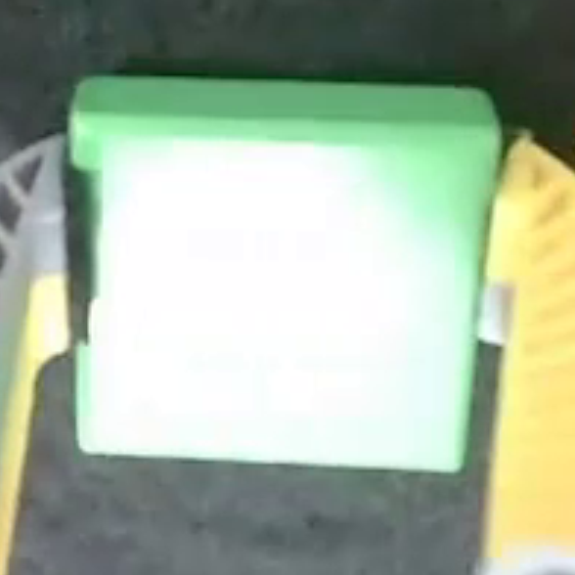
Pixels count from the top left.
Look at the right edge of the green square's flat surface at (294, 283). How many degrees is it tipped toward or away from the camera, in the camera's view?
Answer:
1° away from the camera
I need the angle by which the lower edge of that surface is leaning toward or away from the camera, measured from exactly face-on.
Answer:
35° away from the camera
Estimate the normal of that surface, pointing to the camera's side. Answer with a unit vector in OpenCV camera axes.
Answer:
(0.01, 0.57, -0.82)
